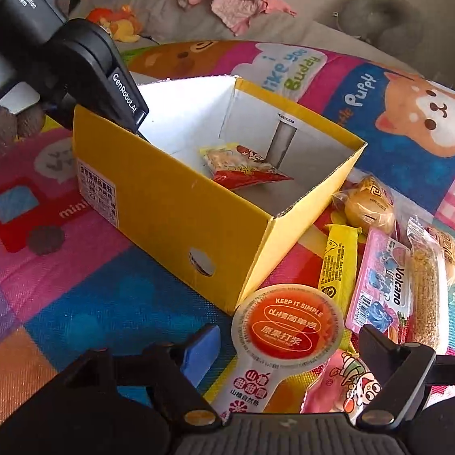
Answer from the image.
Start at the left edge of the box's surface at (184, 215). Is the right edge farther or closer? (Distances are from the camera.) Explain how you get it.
Normal (right, down, forward): [-0.56, 0.43, -0.70]
Result: closer

